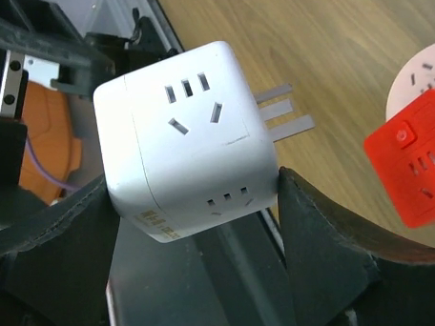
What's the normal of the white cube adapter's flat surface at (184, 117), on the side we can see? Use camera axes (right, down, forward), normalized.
x=-0.15, y=-0.36, z=-0.92

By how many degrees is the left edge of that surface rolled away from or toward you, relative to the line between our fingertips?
away by 9 degrees

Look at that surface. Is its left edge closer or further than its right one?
further

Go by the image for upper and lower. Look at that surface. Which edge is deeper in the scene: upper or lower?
upper

